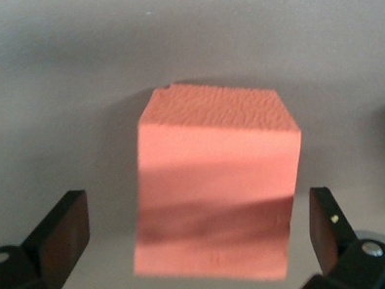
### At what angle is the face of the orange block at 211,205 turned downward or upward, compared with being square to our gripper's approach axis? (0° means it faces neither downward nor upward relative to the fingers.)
6° downward

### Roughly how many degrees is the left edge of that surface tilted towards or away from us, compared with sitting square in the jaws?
1° towards us

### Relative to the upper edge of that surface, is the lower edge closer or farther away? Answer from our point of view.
farther away

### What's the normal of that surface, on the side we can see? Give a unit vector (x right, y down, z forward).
(-0.05, 0.43, -0.90)

